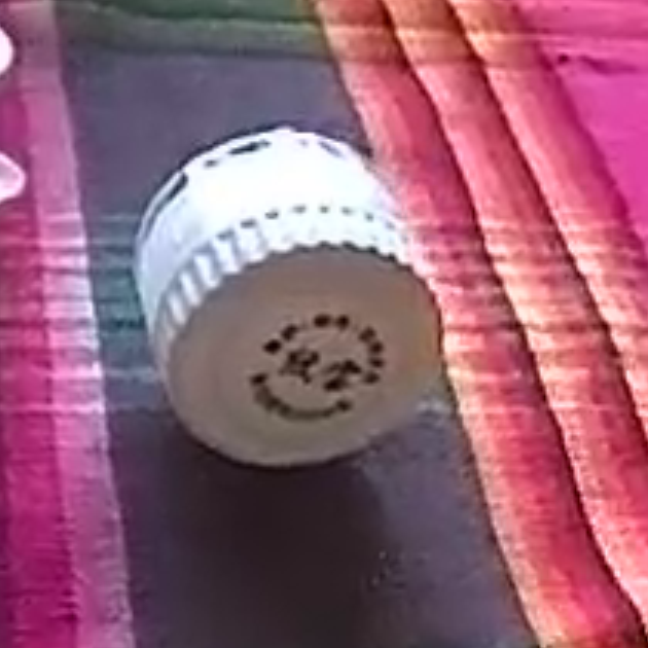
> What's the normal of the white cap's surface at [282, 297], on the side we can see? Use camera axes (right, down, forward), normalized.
(0.26, 0.55, -0.79)
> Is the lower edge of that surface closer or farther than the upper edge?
Farther.
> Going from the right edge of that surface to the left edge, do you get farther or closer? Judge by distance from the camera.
Closer.
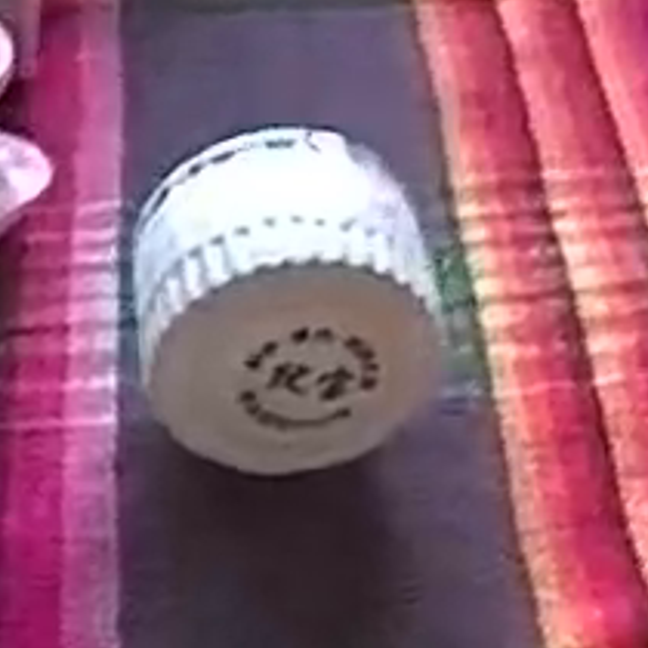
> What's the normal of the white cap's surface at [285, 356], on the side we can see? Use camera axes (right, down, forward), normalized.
(0.18, 0.59, -0.79)
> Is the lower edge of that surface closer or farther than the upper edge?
Farther.
